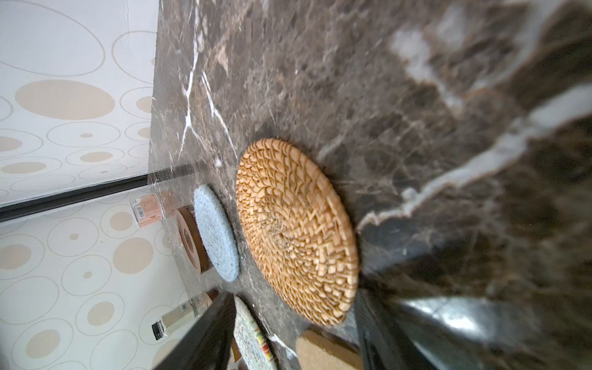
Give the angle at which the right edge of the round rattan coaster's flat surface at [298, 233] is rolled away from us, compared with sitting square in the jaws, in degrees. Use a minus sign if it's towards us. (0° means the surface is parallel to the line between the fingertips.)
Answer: -47
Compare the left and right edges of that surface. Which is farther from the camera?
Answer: the left edge
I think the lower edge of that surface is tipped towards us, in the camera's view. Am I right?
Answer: no
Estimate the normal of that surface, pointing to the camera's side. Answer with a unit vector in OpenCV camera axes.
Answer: [-0.73, 0.28, -0.62]
